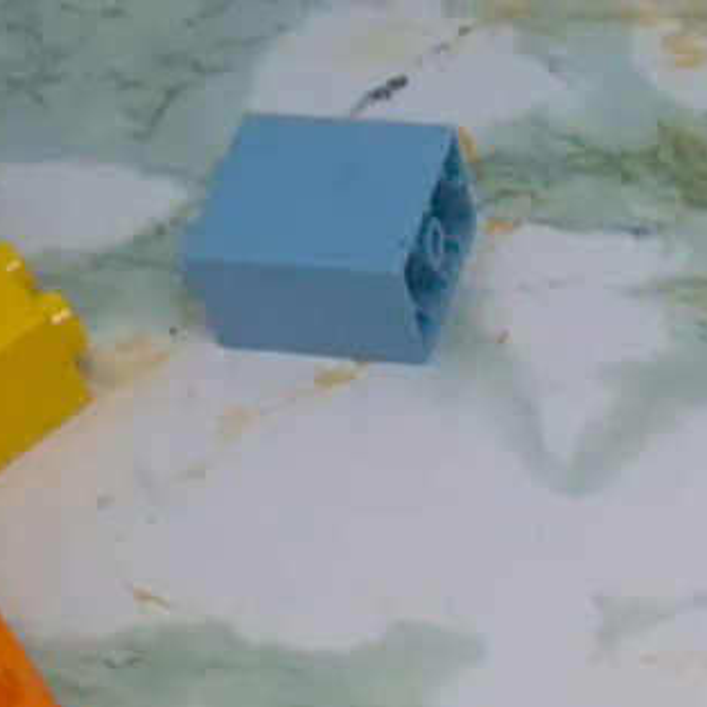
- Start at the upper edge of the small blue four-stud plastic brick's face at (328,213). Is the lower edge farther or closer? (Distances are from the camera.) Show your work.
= Normal (right, down, forward): [-0.24, -0.76, -0.60]
Result: closer
